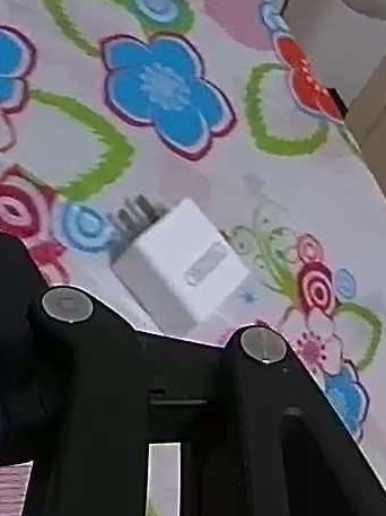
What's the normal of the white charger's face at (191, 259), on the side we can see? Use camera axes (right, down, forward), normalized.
(0.48, -0.42, -0.77)
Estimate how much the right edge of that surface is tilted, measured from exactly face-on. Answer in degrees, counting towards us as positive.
-32
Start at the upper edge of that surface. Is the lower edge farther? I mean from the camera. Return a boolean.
false
